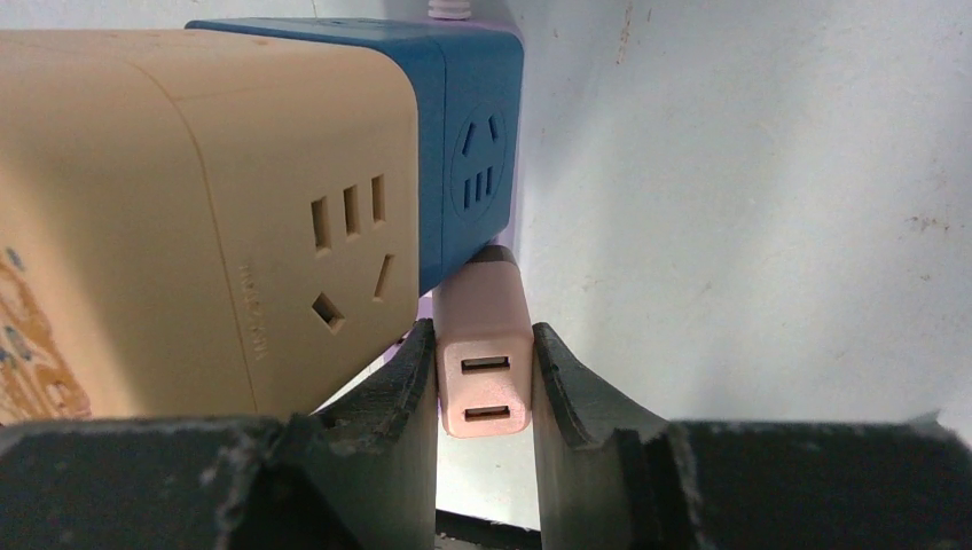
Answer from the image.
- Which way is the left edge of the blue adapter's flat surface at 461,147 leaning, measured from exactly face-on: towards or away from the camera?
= Towards
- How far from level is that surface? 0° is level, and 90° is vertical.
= 76 degrees
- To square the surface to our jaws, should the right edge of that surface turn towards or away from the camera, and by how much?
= Turn it towards the camera by 63 degrees
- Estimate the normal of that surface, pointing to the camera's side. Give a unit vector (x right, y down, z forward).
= [0.88, 0.16, -0.44]
